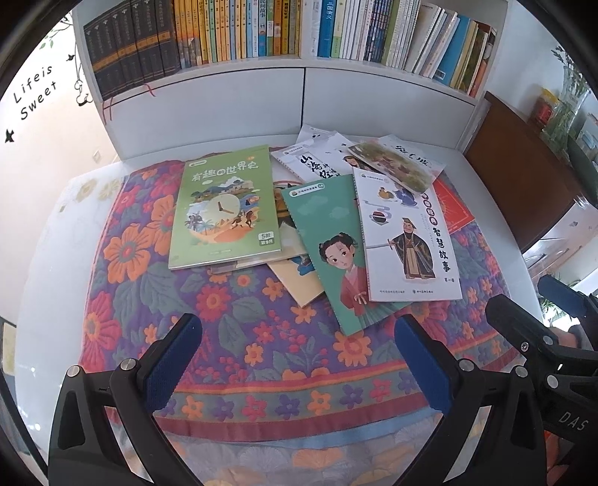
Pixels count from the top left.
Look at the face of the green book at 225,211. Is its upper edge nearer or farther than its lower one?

Farther

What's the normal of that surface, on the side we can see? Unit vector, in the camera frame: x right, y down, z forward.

(-0.02, -0.49, -0.87)

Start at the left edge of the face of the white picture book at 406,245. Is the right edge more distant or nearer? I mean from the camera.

More distant

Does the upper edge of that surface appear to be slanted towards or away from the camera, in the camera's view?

Away

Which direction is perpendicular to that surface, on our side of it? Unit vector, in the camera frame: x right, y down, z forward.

(0.14, -0.48, -0.86)

